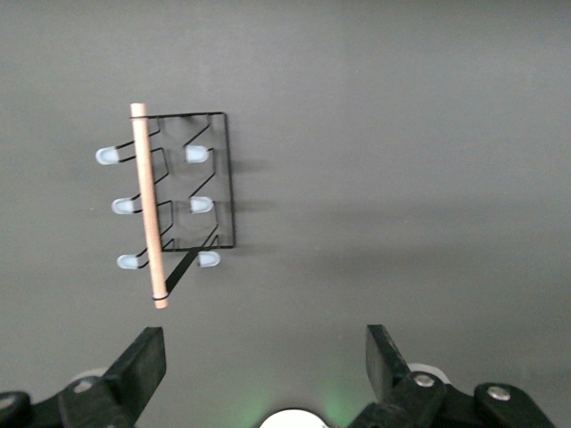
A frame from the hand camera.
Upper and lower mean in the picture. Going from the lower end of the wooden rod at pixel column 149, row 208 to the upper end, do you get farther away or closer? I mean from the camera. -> closer
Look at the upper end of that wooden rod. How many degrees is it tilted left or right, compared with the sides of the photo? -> 7° left
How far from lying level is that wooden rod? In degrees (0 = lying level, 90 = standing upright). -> 0°
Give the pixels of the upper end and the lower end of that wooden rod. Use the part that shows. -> column 137, row 103 and column 161, row 308
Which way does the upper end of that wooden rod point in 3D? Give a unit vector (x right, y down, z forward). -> (-0.01, -0.97, -0.25)
